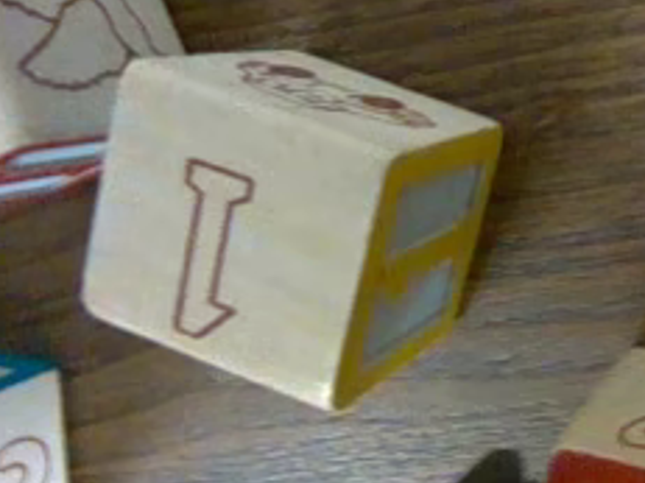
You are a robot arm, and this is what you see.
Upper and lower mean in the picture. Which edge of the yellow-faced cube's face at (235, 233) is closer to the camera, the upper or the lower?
Upper.

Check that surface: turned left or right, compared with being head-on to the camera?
Left.

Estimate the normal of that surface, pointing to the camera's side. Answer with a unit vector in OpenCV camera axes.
(-0.52, 0.22, -0.83)

